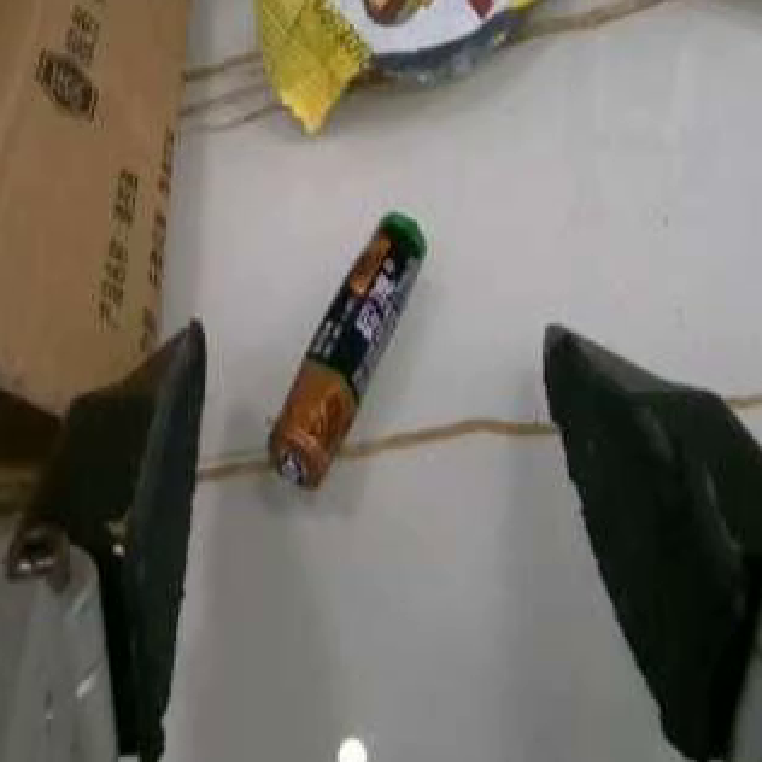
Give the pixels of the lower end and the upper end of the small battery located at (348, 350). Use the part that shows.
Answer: (288, 480) and (409, 217)
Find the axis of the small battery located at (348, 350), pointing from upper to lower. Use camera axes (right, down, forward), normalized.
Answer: x=-0.42, y=0.73, z=-0.53
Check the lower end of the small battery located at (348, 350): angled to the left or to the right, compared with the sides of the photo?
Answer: Left
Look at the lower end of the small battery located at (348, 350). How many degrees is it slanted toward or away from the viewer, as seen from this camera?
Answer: 33° toward
